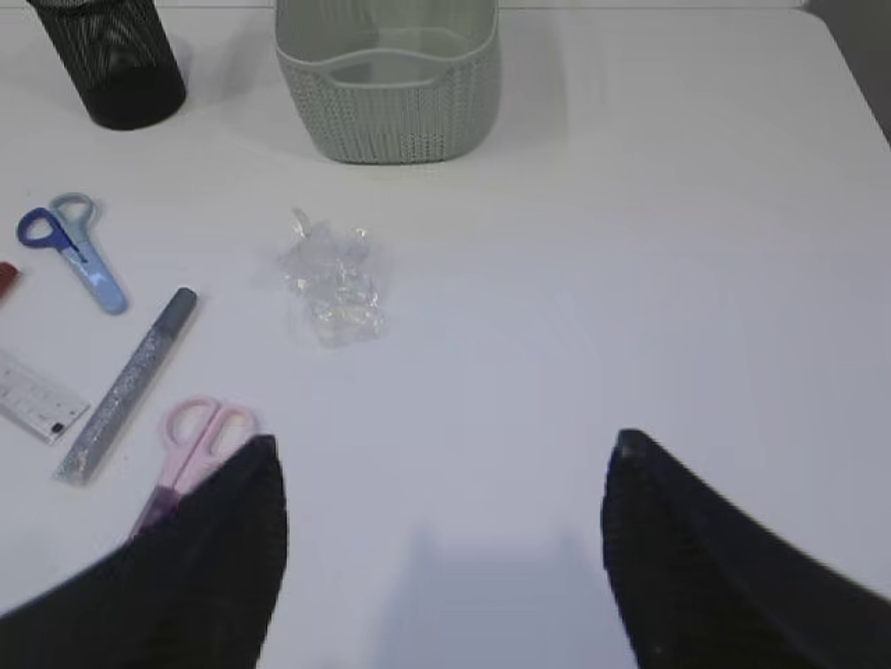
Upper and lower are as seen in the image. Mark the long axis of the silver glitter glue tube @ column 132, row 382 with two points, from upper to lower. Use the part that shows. column 191, row 290 and column 67, row 483
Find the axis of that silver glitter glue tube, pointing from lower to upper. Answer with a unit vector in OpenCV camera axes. (0.27, -0.80, 0.54)
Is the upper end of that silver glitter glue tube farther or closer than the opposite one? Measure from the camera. Farther
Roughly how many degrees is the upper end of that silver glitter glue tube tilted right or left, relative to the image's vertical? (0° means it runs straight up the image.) 33 degrees right
